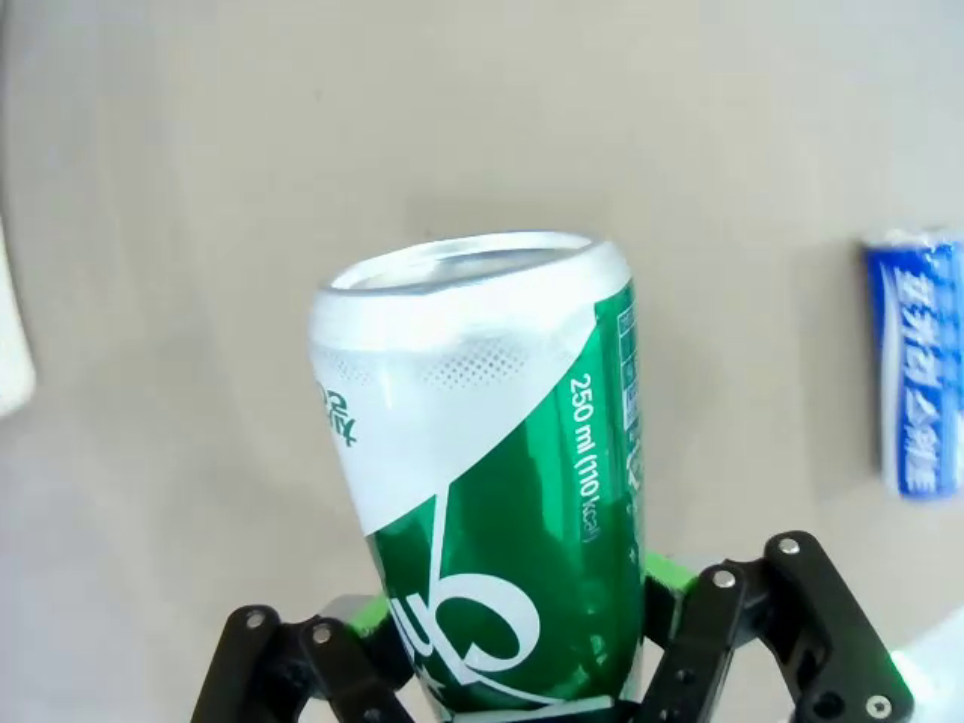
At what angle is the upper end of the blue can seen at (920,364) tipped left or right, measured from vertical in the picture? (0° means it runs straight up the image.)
2 degrees left
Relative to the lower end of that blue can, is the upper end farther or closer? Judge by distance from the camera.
closer
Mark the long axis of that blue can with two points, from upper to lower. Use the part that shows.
(907,229) and (916,499)
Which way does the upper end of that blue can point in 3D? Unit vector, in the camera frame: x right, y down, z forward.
x=-0.25, y=-0.95, z=-0.18
